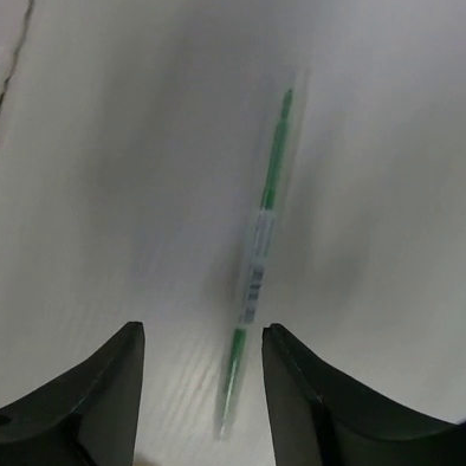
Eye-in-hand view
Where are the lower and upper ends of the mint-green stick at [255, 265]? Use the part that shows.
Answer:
[219, 438] and [291, 89]
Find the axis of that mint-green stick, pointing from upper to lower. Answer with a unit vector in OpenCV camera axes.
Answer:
x=-0.19, y=0.98, z=0.11
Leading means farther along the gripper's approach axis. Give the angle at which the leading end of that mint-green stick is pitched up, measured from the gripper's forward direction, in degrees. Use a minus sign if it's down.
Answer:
52
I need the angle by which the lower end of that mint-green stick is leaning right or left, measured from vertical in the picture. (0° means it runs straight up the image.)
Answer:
Left by 12 degrees
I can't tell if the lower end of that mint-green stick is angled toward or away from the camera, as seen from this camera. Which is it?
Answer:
Away
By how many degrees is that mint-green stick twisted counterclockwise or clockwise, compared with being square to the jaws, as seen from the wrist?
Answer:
Clockwise by 13 degrees
